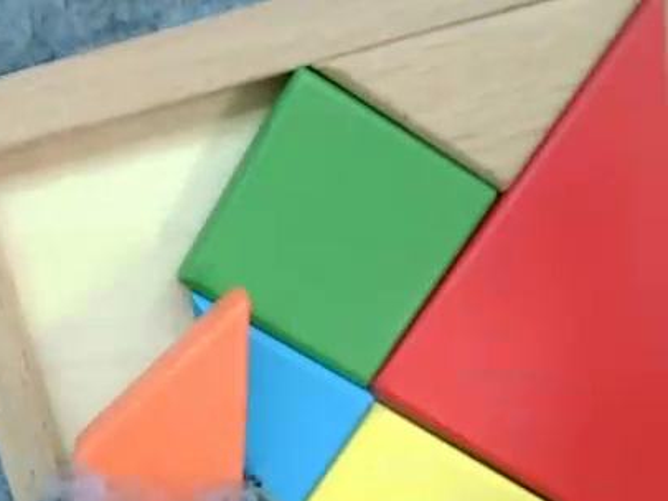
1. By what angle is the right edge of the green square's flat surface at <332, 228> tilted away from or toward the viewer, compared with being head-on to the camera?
14 degrees away
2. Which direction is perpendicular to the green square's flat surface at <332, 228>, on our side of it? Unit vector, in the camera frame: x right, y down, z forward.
x=0.24, y=0.10, z=-0.96
